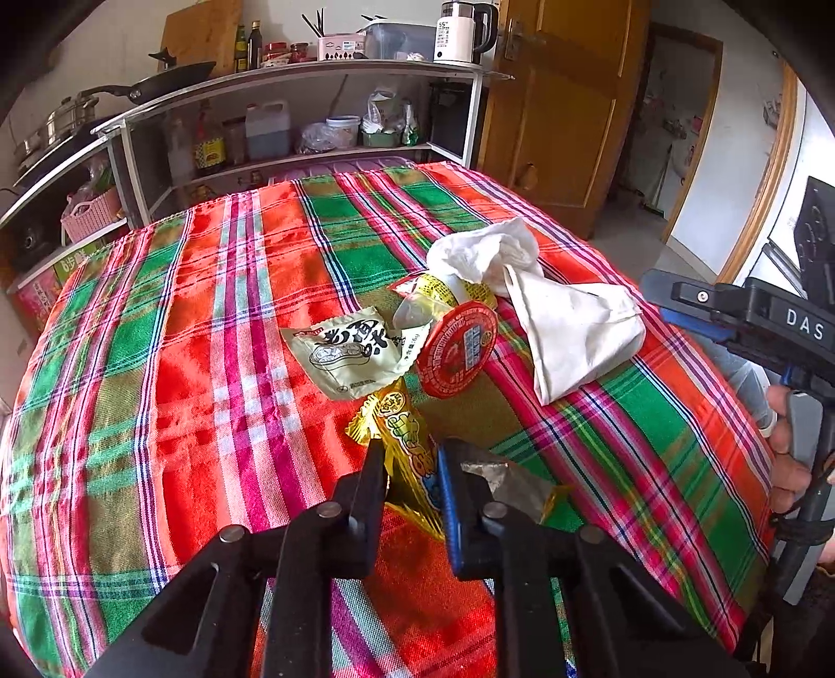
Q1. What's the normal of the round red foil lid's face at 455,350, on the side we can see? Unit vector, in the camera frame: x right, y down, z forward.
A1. x=0.58, y=0.36, z=-0.73

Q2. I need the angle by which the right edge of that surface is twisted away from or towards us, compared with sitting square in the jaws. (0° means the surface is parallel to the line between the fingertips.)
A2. 34 degrees away from us.

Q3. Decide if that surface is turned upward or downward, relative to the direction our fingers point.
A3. Downward.

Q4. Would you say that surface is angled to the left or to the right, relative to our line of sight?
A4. To the right.

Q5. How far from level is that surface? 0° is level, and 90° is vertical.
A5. 71 degrees.

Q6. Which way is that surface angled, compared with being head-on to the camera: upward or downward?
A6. Downward.

